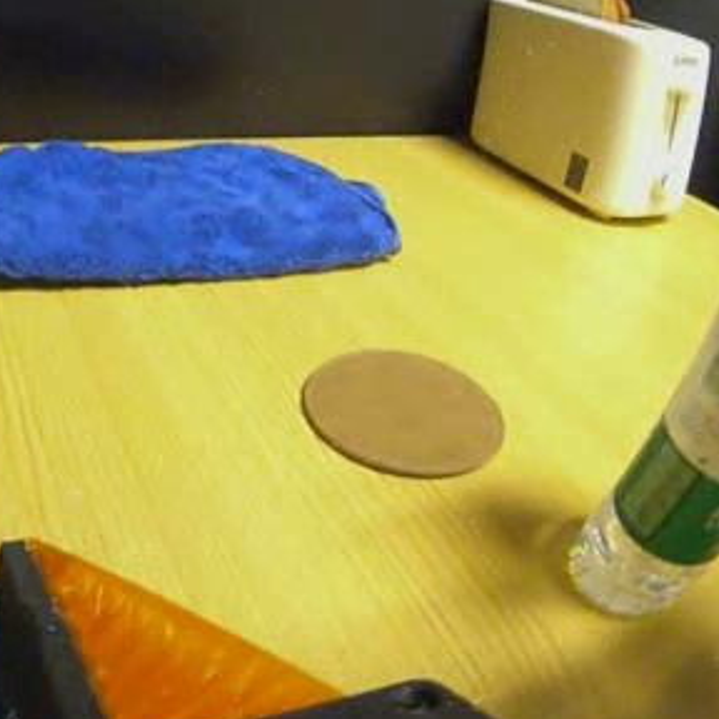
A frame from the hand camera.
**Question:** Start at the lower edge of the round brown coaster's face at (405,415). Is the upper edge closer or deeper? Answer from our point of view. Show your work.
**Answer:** Normal (right, down, forward): x=0.28, y=-0.80, z=-0.53
Result: deeper

